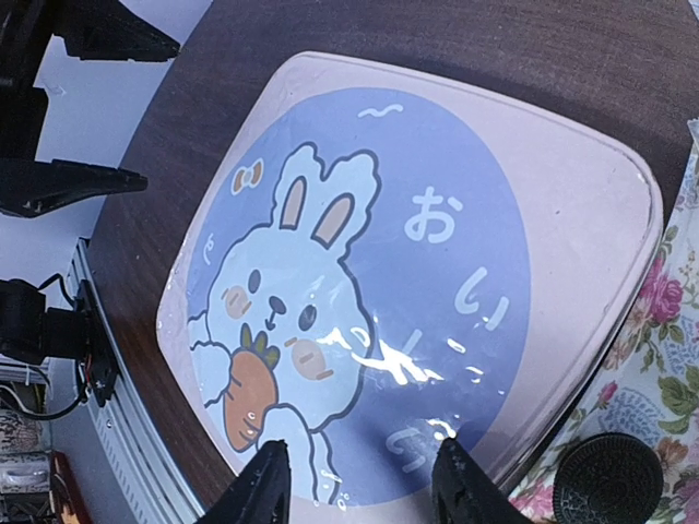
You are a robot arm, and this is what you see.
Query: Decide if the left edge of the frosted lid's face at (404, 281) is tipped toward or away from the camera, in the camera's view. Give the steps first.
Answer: Normal (right, down, forward): (-0.58, -0.19, -0.79)
Result: Away from the camera
